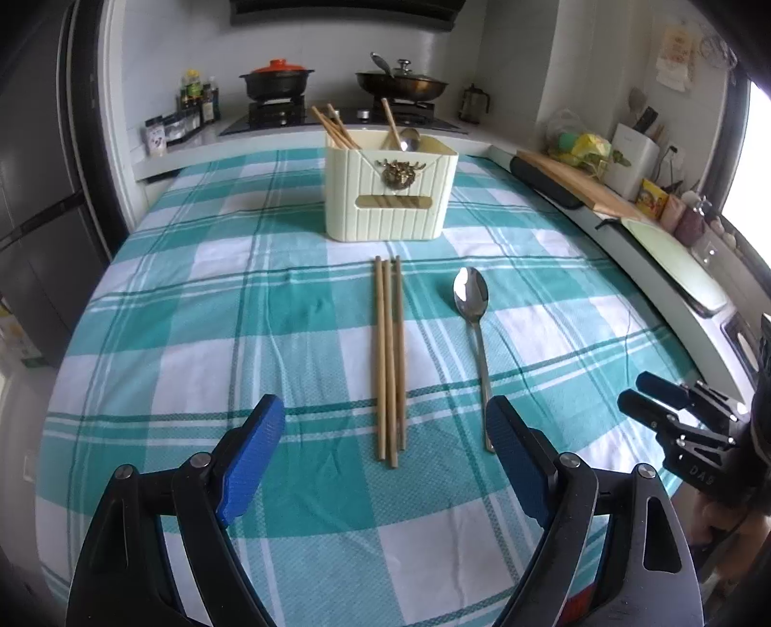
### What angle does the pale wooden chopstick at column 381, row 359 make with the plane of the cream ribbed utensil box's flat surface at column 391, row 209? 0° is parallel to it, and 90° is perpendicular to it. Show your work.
Ends: lower column 382, row 460; upper column 379, row 256
Axis, upper to lower (right, down, forward): [0.02, 0.72, -0.69]
Other normal: [0.20, 0.72, -0.66]
Result: 80°

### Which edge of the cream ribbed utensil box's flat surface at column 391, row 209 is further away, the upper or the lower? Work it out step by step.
Normal (right, down, forward): [0.20, 0.72, -0.66]
Result: lower

